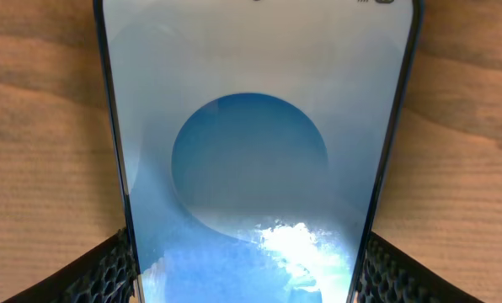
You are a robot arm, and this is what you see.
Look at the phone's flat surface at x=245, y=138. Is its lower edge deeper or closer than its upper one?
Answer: deeper
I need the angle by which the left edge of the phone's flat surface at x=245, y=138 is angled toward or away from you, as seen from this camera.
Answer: 2° away from me
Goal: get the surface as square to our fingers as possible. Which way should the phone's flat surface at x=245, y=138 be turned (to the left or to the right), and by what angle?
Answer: turn it 1° to the right
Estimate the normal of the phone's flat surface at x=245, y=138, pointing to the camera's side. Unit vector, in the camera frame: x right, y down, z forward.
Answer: [-0.01, 0.35, -0.94]
